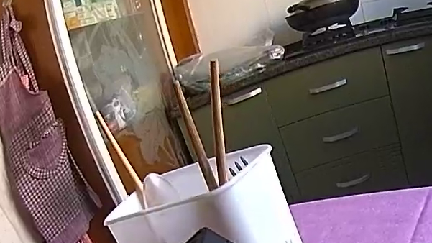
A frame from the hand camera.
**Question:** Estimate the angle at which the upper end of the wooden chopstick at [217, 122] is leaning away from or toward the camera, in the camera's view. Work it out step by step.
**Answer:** Ends: upper [214, 59]; lower [224, 185]
Axis, lower to upper (right, down, forward): [-0.14, -0.92, -0.36]
Result: 22 degrees toward the camera

